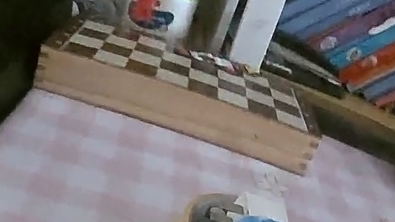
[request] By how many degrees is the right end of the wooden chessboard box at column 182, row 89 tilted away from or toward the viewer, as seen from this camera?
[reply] Away by 2°
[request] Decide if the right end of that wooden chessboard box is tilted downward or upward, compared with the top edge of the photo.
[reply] Down
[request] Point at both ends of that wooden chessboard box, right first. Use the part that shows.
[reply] column 318, row 142 and column 42, row 44
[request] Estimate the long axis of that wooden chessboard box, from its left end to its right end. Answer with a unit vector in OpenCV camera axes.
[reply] [0.94, 0.34, 0.07]
